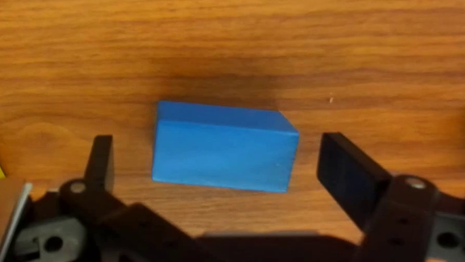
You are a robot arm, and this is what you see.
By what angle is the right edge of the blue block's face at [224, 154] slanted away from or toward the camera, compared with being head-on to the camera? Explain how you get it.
Normal (right, down, forward): x=0.14, y=0.30, z=-0.94
Result: 8 degrees away
